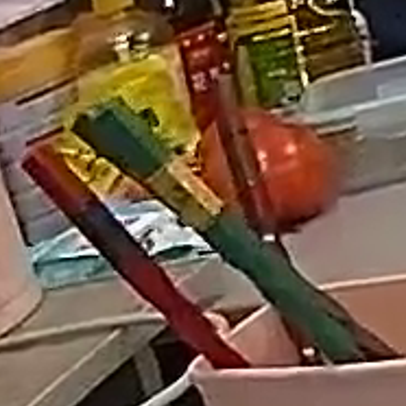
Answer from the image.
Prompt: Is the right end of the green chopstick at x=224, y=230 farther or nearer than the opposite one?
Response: Farther.

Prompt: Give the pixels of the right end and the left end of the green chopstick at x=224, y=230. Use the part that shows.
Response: x=361, y=361 and x=89, y=101

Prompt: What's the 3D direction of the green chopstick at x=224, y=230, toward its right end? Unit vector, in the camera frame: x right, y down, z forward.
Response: [0.70, 0.66, 0.28]

